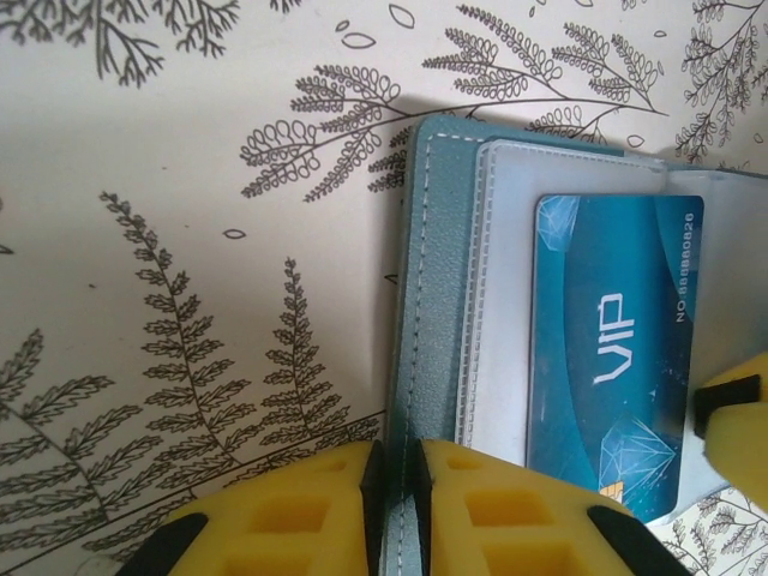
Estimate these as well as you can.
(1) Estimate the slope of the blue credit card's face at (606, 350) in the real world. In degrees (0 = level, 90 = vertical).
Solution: 3°.
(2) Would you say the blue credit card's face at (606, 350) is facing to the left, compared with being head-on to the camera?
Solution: No.
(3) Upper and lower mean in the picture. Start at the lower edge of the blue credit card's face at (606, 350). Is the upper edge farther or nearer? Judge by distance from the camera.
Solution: Nearer.
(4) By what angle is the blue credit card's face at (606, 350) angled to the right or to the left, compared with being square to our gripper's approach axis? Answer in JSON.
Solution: {"direction": "right", "degrees": 27}
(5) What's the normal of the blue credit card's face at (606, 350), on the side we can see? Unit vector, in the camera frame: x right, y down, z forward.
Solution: (0.42, 0.13, -0.90)
